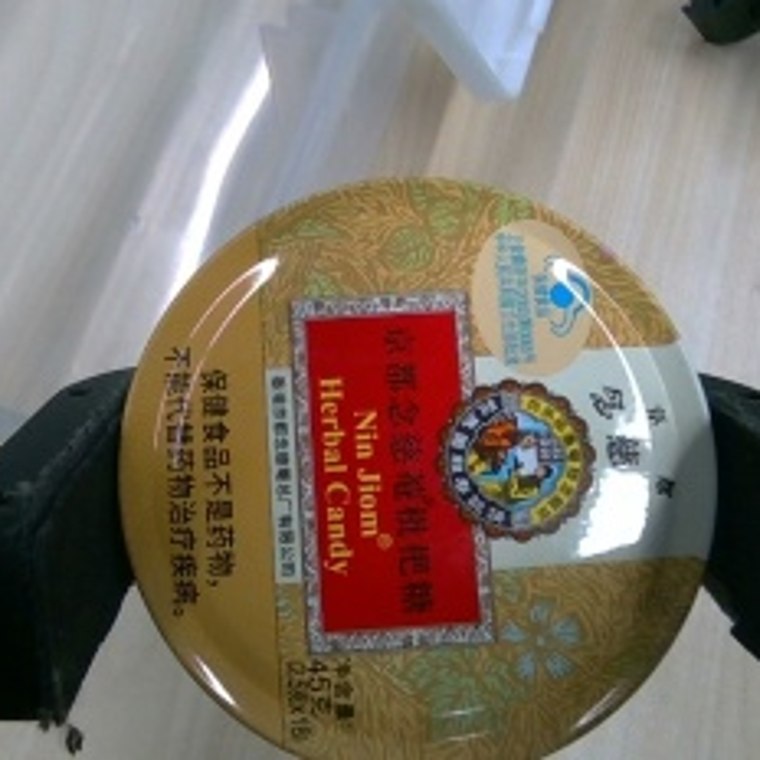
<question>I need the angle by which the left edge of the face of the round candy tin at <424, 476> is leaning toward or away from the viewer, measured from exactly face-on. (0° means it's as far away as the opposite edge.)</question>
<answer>6 degrees toward the viewer</answer>
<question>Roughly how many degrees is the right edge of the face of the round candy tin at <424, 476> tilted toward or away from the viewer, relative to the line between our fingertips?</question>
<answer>1 degree toward the viewer</answer>
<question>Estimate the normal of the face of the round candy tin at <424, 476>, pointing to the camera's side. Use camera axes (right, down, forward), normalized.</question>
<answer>(0.04, -0.05, -1.00)</answer>
